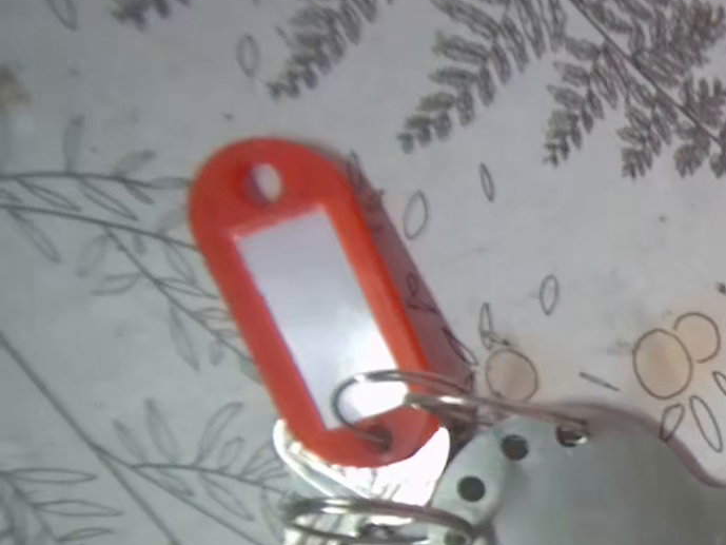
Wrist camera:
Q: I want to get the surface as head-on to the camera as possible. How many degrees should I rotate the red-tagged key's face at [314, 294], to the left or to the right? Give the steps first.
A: Normal (right, down, forward): x=-0.46, y=-0.08, z=-0.88
Result: Turn it to the right by 30°
